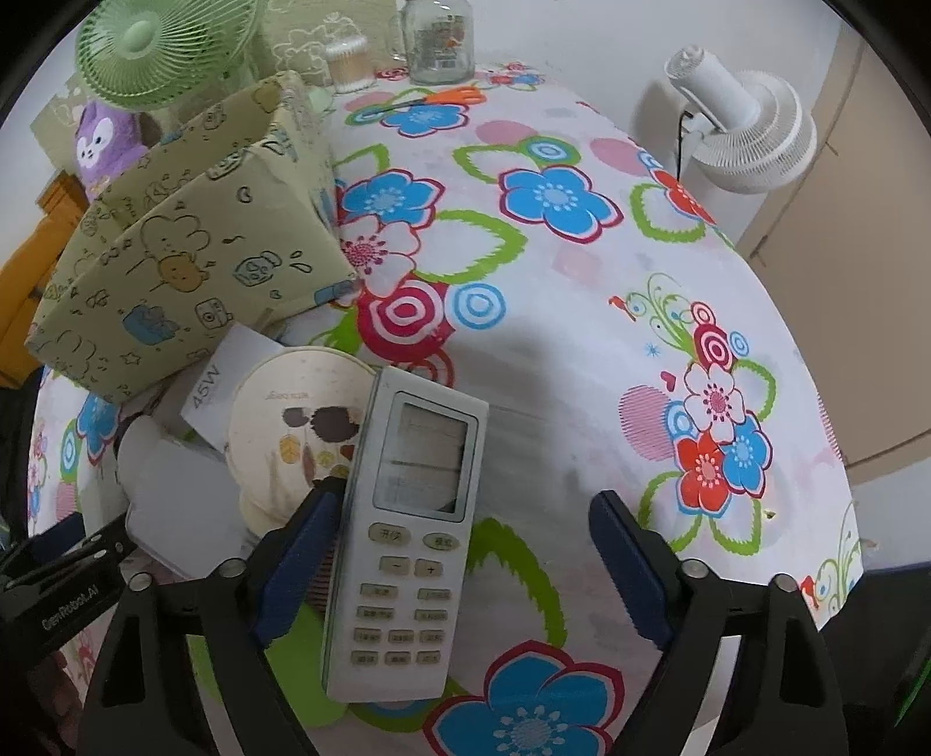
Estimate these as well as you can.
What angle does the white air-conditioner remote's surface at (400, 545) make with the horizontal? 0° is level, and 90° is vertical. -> 31 degrees
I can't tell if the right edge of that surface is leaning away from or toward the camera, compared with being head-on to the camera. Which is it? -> away from the camera
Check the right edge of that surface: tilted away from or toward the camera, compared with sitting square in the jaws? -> away from the camera
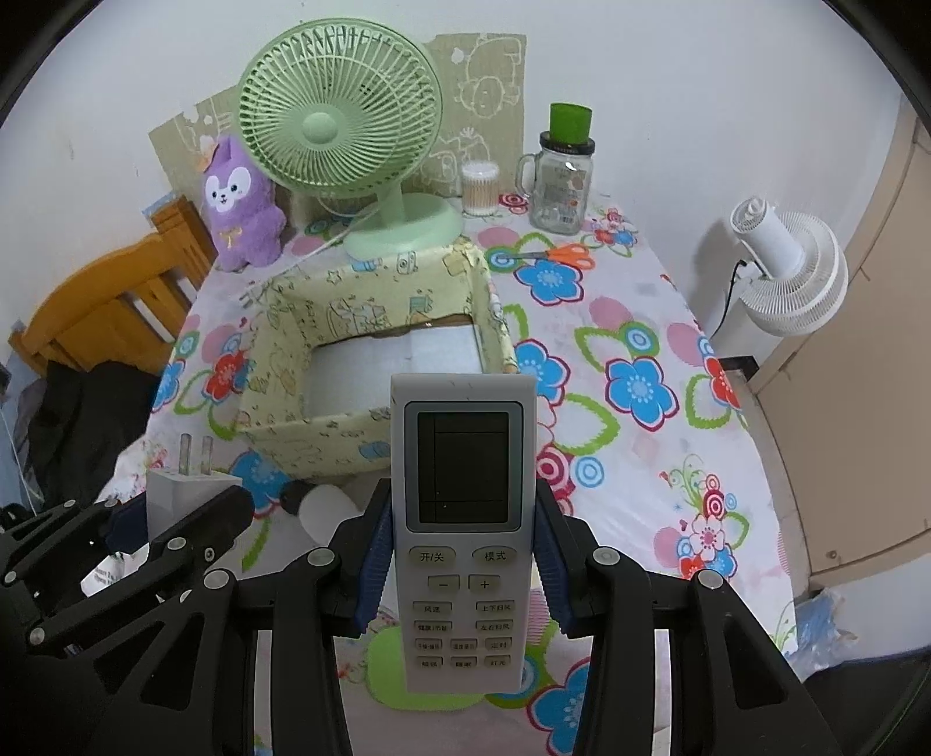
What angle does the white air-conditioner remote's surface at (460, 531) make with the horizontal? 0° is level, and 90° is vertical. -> 29 degrees
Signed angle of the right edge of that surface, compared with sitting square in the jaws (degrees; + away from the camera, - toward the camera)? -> 0
